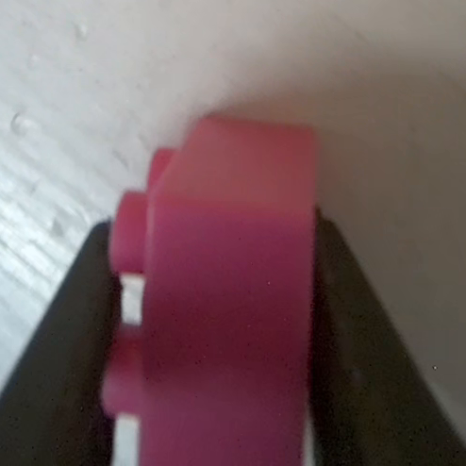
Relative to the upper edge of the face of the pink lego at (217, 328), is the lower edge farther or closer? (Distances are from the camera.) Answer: Farther.
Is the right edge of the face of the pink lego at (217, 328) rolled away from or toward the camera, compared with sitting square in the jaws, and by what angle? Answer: Toward by 3 degrees.
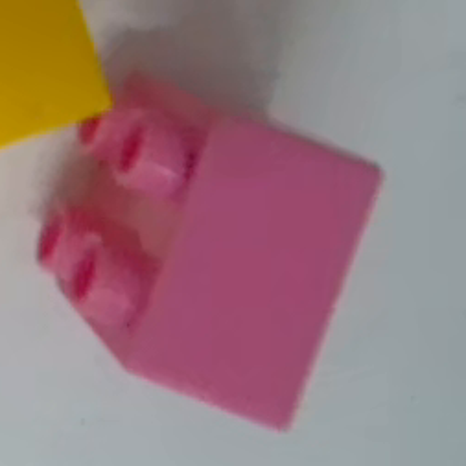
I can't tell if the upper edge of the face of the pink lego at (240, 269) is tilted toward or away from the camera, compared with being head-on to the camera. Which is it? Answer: Toward.
